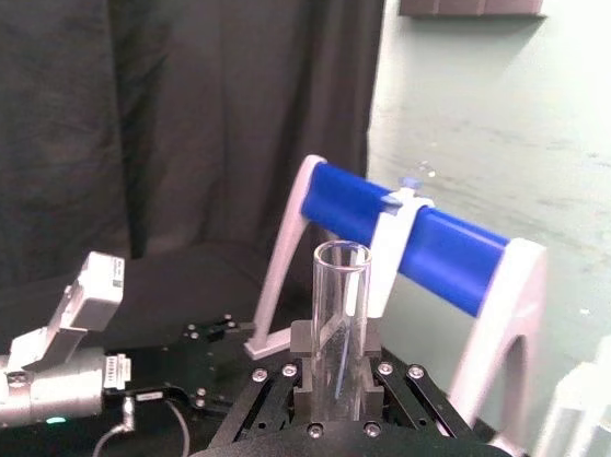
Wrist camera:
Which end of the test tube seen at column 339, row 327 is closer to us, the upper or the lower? the upper end
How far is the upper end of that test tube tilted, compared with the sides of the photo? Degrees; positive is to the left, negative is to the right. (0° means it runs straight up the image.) -3
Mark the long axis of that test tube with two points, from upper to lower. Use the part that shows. column 344, row 240 and column 334, row 423
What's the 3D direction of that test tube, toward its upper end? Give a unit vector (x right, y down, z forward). (0.02, -0.95, -0.32)
